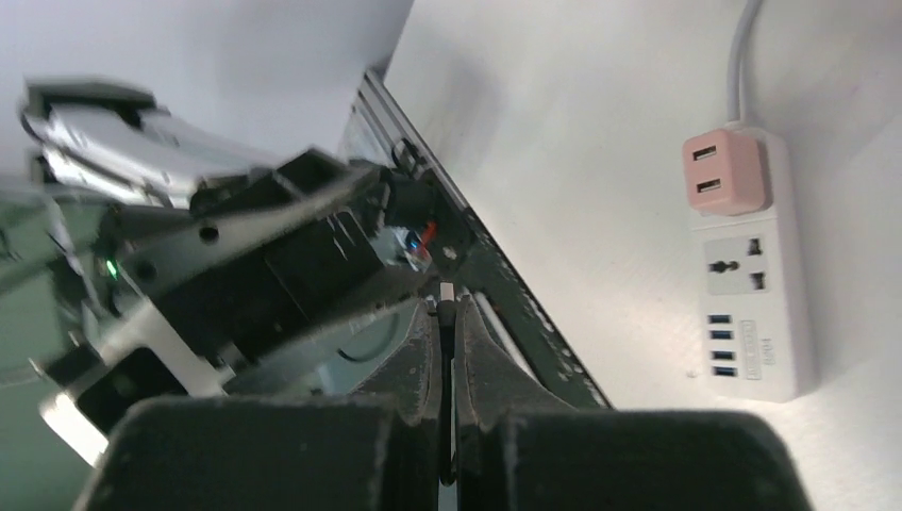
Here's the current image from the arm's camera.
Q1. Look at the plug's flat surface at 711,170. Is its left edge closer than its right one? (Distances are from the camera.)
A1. no

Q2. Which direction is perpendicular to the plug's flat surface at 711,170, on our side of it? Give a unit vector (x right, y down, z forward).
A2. x=-0.83, y=-0.03, z=-0.55

